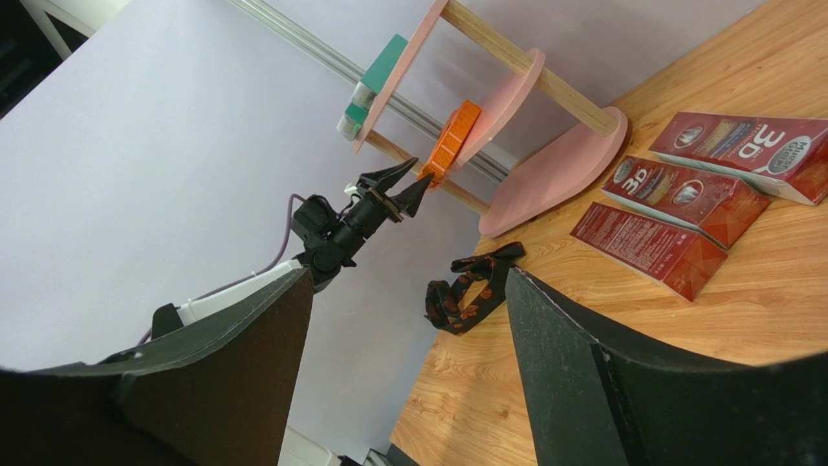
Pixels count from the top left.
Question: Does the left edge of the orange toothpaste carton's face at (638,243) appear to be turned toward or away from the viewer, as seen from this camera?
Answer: Away.

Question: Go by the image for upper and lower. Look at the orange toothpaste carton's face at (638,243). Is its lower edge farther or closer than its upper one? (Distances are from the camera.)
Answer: Closer.

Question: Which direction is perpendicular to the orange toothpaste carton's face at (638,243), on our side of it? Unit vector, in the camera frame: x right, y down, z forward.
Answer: [-0.84, -0.51, -0.19]

